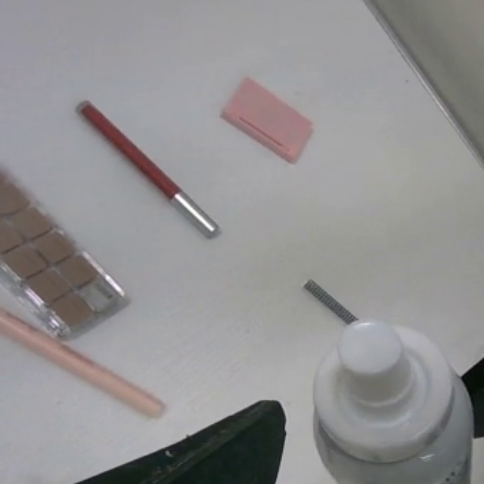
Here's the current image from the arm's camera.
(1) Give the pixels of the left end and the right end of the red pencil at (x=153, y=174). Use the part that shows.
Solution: (x=80, y=103) and (x=216, y=234)
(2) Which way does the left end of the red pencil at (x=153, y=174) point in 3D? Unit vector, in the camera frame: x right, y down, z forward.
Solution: (-0.70, -0.71, 0.12)
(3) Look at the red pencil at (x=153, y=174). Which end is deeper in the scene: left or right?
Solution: The left end.
